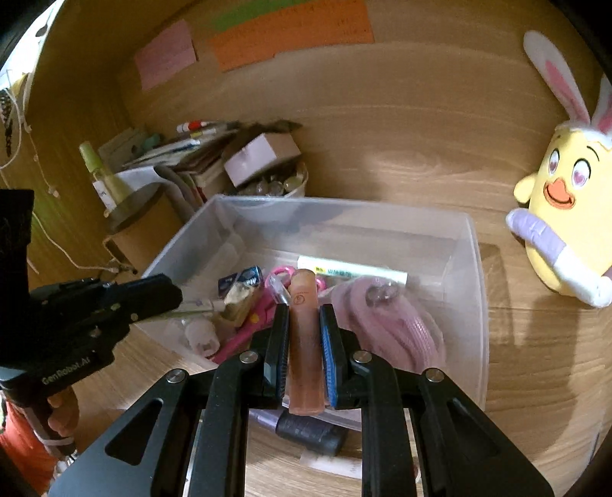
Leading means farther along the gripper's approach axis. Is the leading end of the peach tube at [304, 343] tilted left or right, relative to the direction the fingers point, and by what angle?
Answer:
1° left
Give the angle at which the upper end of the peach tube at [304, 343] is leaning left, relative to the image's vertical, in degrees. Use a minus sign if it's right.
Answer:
1
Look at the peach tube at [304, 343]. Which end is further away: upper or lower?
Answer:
upper
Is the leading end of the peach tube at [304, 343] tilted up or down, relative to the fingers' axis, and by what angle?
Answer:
36° up
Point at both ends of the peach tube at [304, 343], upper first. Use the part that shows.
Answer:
[303, 269] and [306, 415]
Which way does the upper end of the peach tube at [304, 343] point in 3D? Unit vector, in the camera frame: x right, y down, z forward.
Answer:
(-0.02, -0.76, 0.65)
